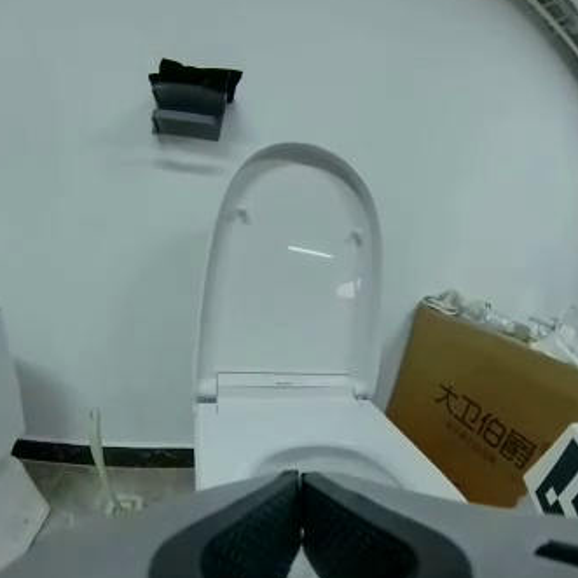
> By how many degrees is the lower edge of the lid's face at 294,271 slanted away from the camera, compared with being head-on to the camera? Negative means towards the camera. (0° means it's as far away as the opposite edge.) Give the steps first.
Normal (right, down, forward): (0.28, -0.05, -0.96)
Result: -7
